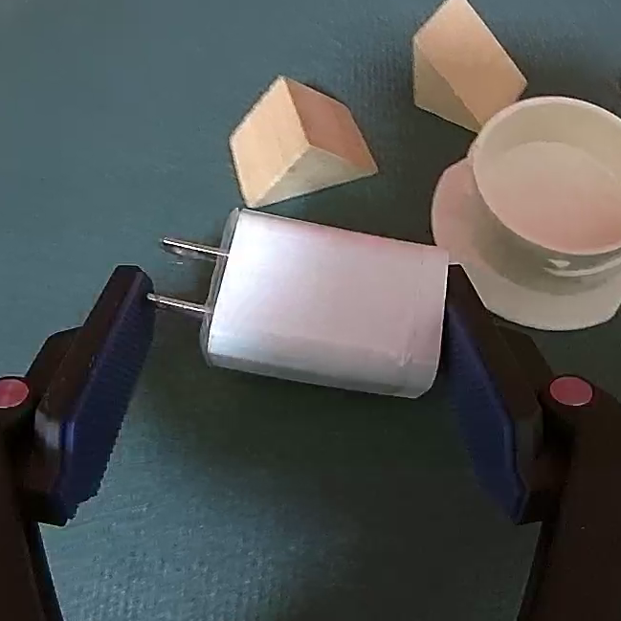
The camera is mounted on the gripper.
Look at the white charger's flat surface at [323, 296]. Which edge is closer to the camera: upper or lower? the lower edge
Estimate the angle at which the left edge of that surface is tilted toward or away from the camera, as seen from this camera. 6° toward the camera
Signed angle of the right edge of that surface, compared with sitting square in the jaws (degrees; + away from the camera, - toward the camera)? 2
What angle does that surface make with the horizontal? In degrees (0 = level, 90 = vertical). 14°
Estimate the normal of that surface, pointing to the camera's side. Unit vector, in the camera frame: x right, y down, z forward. x=0.07, y=-0.28, z=-0.96
